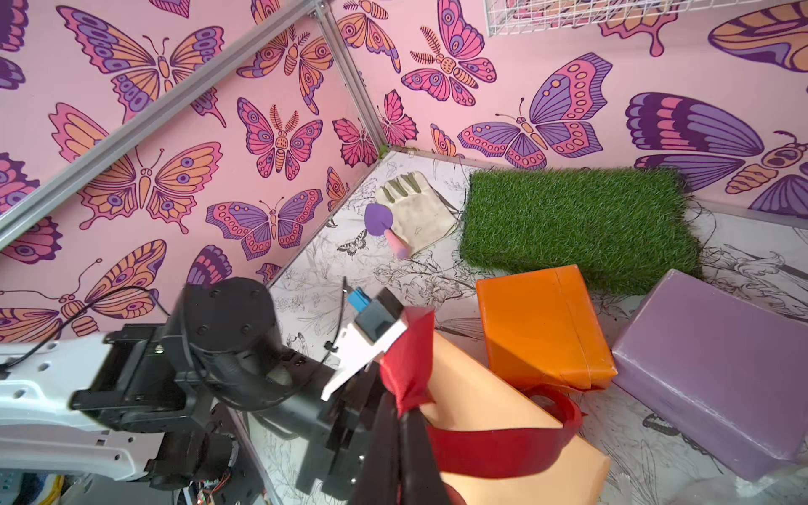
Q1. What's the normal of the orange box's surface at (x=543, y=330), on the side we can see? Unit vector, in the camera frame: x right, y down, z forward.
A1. x=-0.37, y=-0.56, z=-0.74

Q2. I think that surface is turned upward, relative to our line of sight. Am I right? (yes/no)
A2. yes

